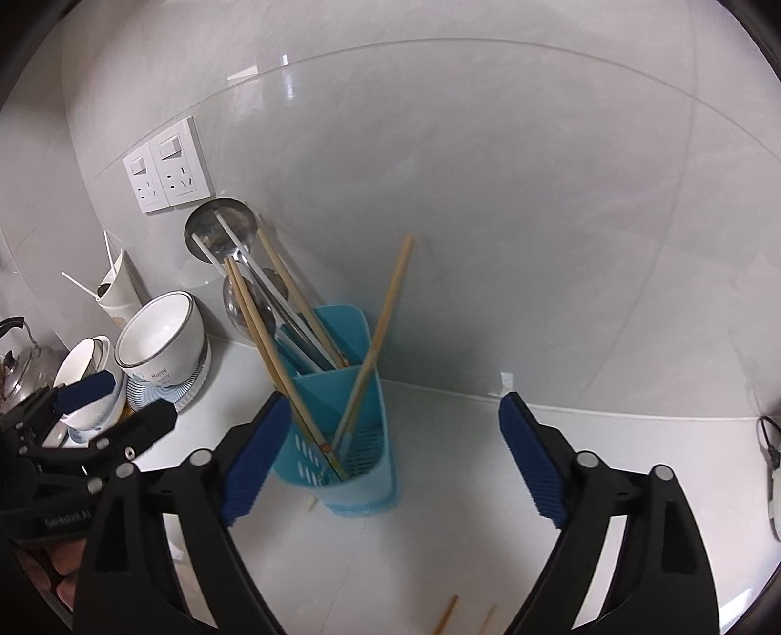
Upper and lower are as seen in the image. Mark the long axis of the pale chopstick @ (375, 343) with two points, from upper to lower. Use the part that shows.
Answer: (413, 236) and (338, 450)
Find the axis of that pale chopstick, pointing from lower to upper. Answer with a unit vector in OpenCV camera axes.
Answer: (0.33, -0.94, -0.09)
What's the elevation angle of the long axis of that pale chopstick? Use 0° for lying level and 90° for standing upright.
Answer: 44°.
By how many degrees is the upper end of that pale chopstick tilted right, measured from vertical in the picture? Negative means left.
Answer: 19
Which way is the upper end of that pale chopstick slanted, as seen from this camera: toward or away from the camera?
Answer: Toward the camera.
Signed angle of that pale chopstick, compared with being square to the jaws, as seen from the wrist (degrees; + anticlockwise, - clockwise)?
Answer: -20
